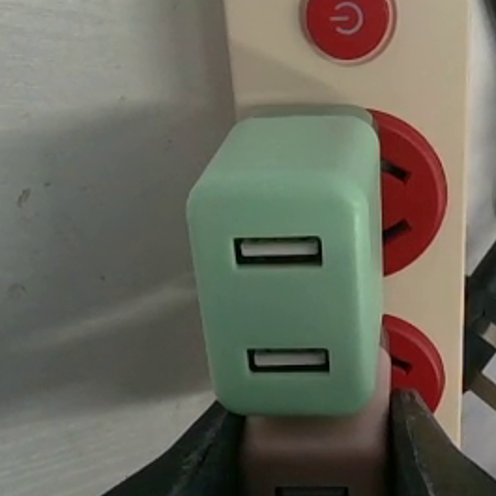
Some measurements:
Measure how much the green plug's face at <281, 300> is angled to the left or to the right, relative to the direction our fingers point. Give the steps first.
Normal (right, down, forward): (-0.14, 0.40, -0.91)
Fingers: (0.10, -0.72, 0.69)
Result: 1° to the left
